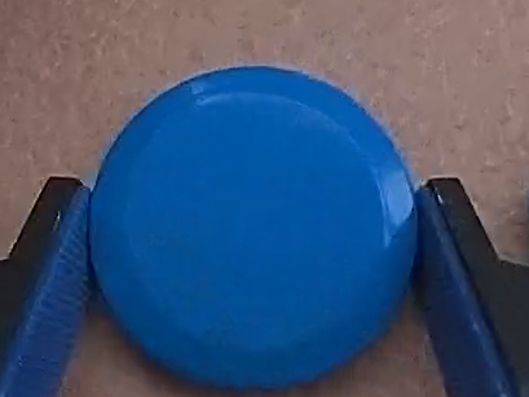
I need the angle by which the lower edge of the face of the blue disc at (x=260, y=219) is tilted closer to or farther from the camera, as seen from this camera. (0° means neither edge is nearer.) closer by 2 deg
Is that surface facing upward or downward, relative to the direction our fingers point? up
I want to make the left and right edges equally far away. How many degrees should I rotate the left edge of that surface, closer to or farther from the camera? turn it closer to the camera by 4 deg
